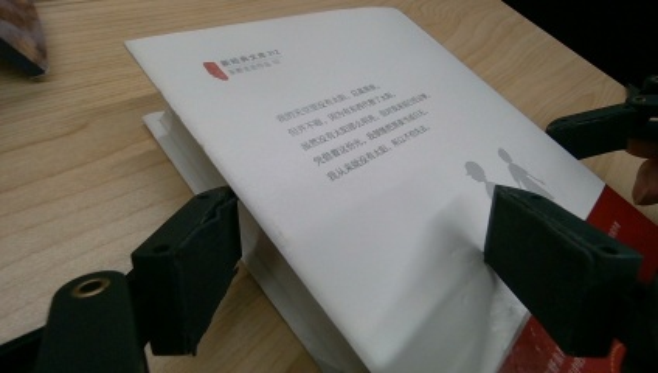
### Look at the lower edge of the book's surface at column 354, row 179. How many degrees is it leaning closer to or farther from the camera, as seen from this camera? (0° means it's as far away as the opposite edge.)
closer to the camera by 36°

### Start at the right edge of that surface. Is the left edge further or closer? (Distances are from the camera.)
closer

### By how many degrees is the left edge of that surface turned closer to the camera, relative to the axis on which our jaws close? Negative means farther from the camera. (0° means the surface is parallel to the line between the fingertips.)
18

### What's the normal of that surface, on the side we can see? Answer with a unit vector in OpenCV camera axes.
x=0.30, y=-0.53, z=-0.79

